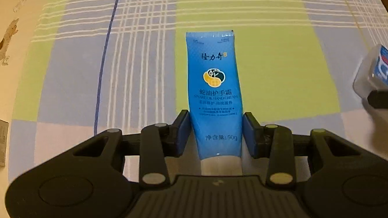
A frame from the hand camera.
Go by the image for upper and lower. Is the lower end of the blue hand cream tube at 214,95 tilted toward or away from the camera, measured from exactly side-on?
Toward the camera
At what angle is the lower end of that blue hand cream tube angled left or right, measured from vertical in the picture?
6 degrees right
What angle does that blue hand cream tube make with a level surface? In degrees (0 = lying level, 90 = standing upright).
8 degrees
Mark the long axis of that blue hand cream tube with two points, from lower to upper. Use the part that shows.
220,159 and 208,30
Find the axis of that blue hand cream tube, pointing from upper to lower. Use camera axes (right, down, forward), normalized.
x=0.08, y=0.99, z=-0.09
